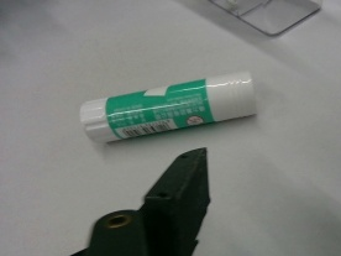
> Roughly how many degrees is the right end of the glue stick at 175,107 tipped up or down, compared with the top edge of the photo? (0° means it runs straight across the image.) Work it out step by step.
Ends: right 254,91; left 82,126
Result: Up by 12 deg.
